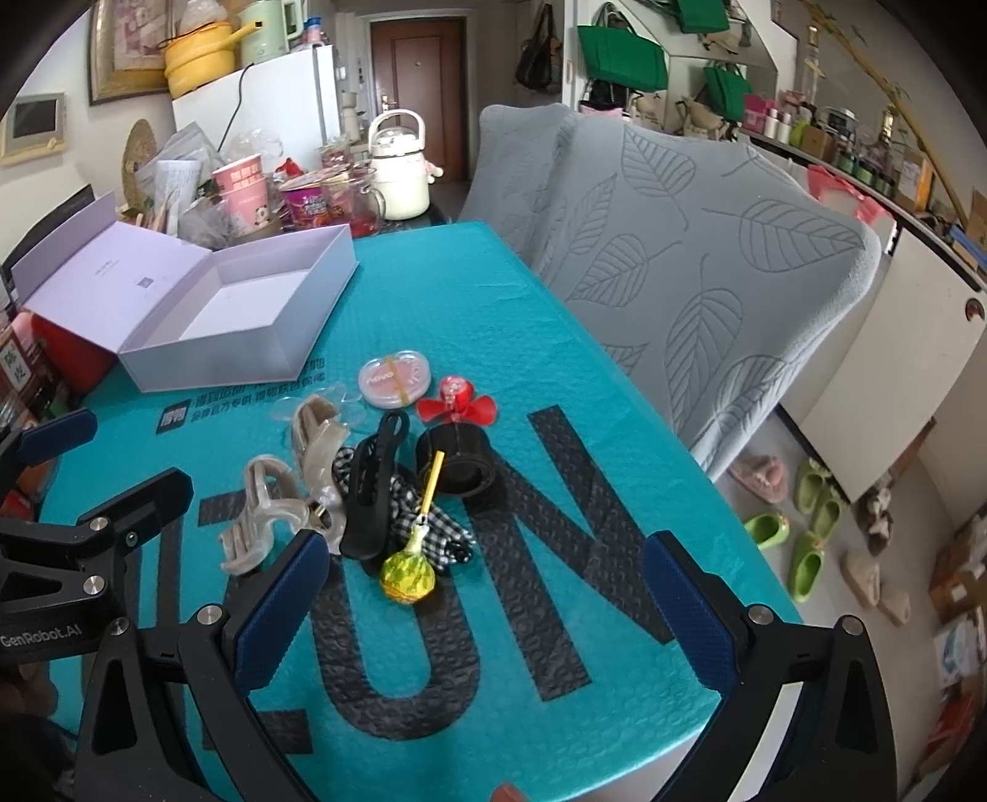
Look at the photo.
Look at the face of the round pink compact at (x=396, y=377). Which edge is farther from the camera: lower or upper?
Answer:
upper
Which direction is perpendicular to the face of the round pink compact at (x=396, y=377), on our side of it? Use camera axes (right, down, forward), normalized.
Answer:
[-0.07, -0.65, -0.76]
